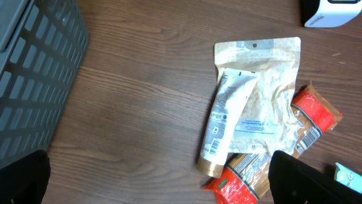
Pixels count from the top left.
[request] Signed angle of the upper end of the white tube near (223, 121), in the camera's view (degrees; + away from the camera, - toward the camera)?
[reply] 7
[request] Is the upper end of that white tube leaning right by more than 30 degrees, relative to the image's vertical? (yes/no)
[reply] no
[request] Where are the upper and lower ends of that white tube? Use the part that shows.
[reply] (238, 68) and (207, 174)
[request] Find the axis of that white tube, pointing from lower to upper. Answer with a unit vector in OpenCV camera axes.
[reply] [0.32, -0.94, 0.14]
